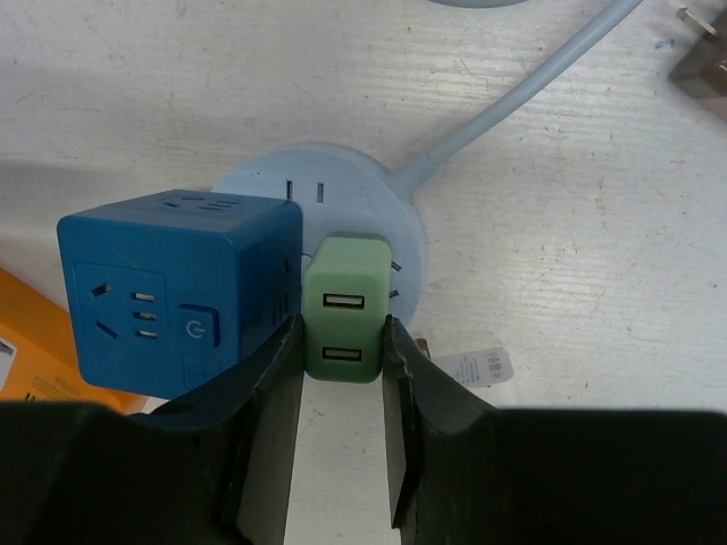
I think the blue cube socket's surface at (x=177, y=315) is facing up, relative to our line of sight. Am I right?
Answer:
no
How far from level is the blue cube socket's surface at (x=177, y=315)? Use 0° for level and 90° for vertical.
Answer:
2°
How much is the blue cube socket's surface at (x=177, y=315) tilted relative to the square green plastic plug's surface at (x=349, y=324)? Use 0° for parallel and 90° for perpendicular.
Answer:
6°
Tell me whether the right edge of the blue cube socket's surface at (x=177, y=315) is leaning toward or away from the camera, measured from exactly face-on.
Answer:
toward
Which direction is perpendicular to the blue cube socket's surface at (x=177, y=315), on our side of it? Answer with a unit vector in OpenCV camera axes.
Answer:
(-0.17, 0.27, -0.95)
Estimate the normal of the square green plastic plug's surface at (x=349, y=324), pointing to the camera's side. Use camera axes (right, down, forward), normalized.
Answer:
(-0.07, 0.28, -0.96)
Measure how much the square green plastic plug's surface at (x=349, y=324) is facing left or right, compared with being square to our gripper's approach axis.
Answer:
left by 5°
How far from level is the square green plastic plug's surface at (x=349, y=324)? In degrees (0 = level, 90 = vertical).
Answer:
5°
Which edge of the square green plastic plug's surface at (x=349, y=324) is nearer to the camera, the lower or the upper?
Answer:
upper
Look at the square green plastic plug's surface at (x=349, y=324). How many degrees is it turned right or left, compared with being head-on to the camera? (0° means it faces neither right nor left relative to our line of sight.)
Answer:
left by 6°
